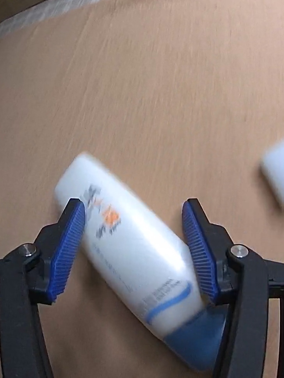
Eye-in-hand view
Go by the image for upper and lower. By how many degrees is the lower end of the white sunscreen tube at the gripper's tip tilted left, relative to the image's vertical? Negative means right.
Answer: -35
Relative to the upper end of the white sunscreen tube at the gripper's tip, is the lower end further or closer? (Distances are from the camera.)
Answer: Closer.
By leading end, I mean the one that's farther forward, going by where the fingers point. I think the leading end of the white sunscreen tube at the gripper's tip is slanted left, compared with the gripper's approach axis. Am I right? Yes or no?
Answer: Yes.
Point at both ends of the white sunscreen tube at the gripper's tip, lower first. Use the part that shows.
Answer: 217,364 and 74,157
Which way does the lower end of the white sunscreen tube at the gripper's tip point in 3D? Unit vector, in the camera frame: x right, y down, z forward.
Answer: x=0.54, y=0.72, z=-0.44
